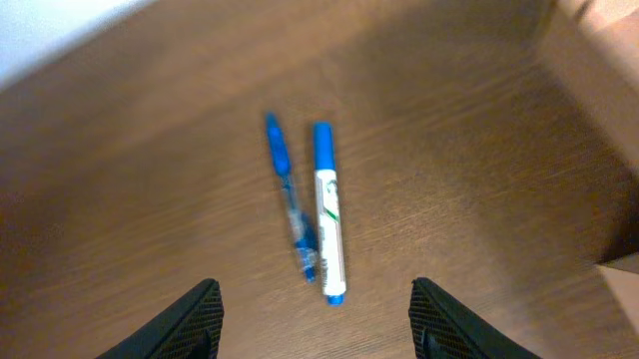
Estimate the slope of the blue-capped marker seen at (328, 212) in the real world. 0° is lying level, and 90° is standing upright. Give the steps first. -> Ends: lower (336, 305); upper (321, 122)
Axis, upper to lower (right, down, forward): [0.08, 0.99, -0.12]
Up: [-0.25, -0.12, -0.96]
Result: 1°.
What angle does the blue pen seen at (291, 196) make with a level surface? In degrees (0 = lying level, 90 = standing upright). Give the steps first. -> Ends: lower (315, 281); upper (268, 113)
Axis, upper to lower (right, down, forward): [0.28, 0.95, -0.14]
Up: [-0.25, -0.12, -0.96]
Result: 3°.
